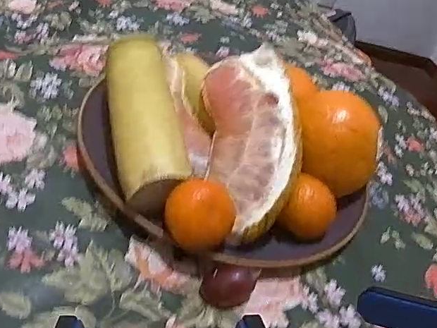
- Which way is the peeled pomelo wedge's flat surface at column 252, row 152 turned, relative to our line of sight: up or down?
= Up
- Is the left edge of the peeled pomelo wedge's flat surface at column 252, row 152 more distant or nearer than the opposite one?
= More distant
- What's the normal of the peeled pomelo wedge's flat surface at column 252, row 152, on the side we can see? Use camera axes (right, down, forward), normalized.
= [-0.40, -0.36, -0.84]
